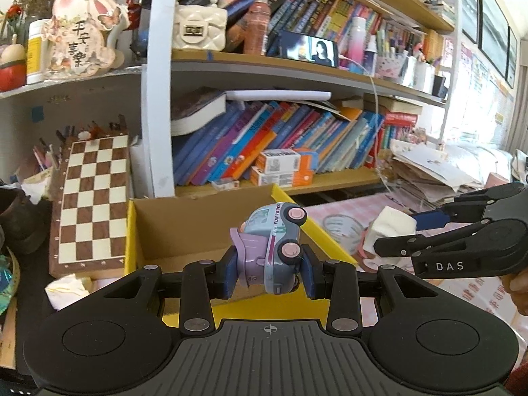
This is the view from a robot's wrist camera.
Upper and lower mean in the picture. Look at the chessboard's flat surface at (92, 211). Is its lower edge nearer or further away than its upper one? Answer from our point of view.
Nearer.

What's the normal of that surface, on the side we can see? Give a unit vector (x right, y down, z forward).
x=0.26, y=-0.54, z=-0.80

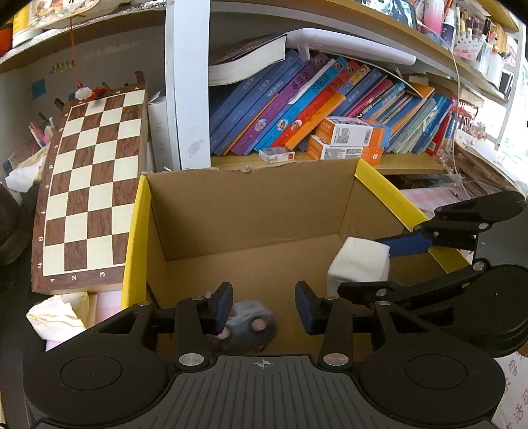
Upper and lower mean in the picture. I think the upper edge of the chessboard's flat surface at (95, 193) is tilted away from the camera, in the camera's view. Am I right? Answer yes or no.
Yes.

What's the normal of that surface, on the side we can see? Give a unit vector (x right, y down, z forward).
x=0.20, y=-0.39, z=-0.90

